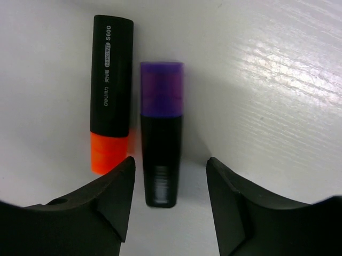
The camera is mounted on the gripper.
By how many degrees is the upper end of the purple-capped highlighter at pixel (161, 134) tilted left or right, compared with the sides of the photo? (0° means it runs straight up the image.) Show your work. Ends: upper (159, 61); lower (162, 207)
Result: left by 1°
